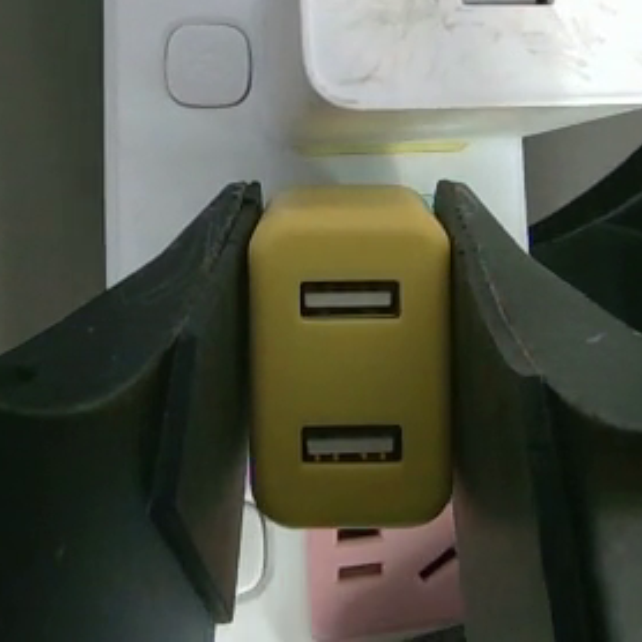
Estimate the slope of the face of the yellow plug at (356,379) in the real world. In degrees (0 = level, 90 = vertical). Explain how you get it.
Normal (right, down, forward): x=0.08, y=0.16, z=-0.98
Up: x=0.60, y=0.28, z=-0.75
Result: 34 degrees
